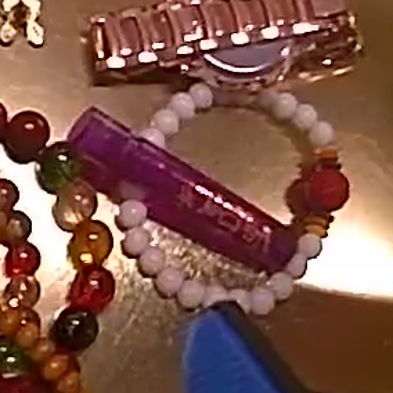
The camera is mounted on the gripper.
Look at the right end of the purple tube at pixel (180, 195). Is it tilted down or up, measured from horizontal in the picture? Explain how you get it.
Ends: right (289, 260); left (70, 130)
Result: Down
